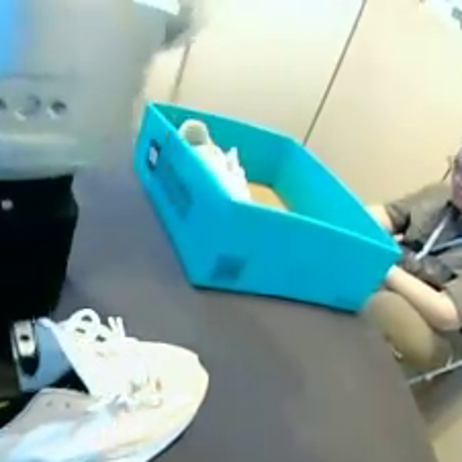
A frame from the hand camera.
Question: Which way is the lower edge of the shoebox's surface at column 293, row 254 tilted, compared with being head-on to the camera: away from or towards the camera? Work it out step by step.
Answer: Normal (right, down, forward): (0.33, 0.57, -0.75)
Result: away

